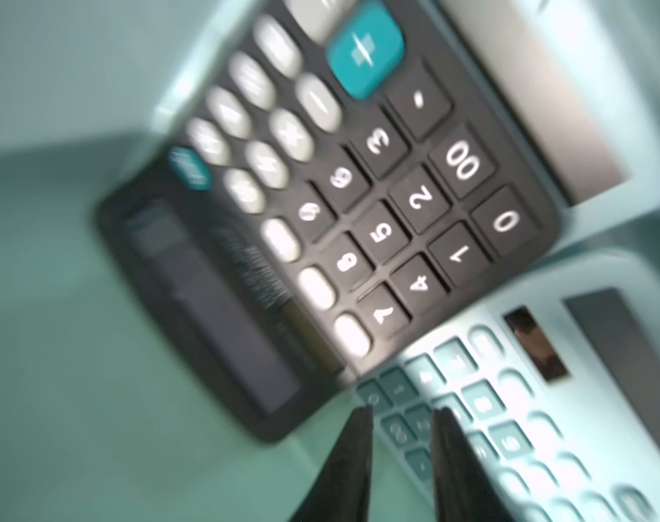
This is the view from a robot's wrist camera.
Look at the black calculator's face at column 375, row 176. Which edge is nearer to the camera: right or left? right
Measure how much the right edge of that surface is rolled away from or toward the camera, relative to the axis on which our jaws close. 13 degrees toward
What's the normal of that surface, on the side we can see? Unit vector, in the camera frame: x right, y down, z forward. (-0.46, 0.28, -0.84)
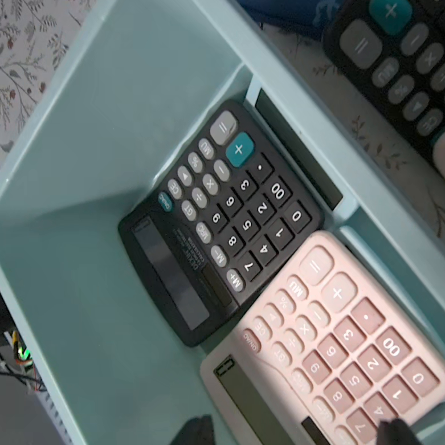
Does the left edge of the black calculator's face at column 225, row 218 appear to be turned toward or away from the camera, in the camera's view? away
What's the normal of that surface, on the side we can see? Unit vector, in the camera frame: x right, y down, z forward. (-0.57, 0.04, -0.82)
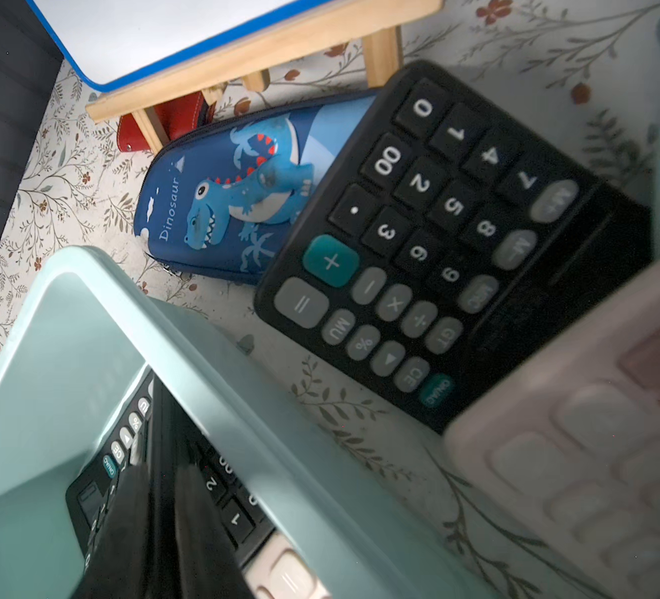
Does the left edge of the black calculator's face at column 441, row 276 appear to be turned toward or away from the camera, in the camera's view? toward
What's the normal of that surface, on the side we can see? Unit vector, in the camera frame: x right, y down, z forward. (0.35, 0.23, -0.91)
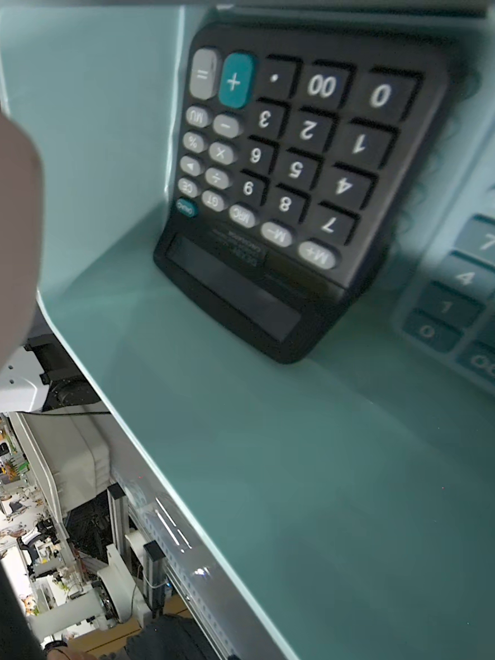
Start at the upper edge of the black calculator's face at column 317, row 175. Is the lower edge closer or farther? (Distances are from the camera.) farther
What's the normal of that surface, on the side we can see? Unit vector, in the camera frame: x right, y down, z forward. (-0.71, 0.40, -0.58)
